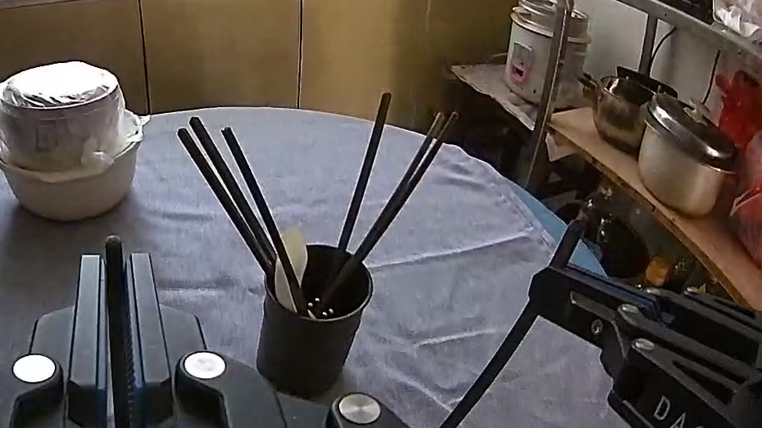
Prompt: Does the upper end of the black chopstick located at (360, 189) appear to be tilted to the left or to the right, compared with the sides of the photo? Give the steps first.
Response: Ends: upper (386, 91); lower (327, 285)
Result: right

